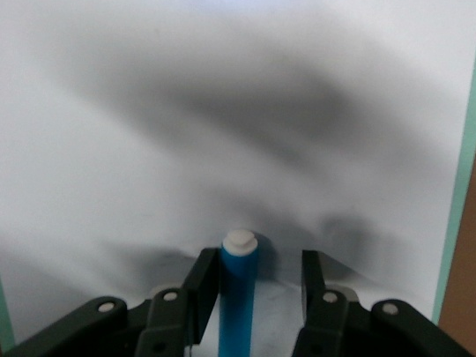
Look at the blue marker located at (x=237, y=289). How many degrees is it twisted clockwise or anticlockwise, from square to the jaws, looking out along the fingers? clockwise by 4°
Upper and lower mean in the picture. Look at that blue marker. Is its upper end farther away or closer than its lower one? closer
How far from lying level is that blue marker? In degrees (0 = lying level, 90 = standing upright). 2°
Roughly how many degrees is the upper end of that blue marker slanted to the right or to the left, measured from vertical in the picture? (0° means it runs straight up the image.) right by 2°
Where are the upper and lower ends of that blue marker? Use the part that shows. (x=238, y=229) and (x=234, y=356)
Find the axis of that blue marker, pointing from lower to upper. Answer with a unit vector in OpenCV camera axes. [0.02, -0.94, -0.33]
